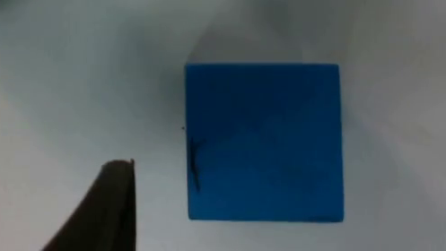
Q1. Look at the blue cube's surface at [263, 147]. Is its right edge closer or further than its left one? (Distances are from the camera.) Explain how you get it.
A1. Normal (right, down, forward): [0.08, 0.12, -0.99]
Result: further

